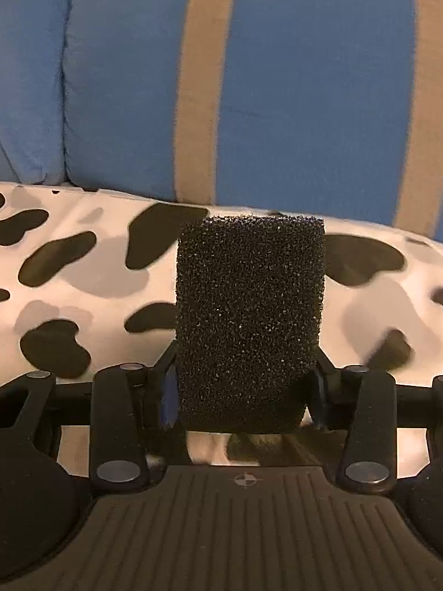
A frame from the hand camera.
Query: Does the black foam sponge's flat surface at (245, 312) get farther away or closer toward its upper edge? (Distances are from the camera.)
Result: closer
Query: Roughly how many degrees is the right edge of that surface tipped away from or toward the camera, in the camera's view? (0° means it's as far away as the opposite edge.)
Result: toward the camera by 2 degrees
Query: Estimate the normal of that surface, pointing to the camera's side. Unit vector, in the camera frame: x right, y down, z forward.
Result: x=-0.09, y=0.11, z=-0.99
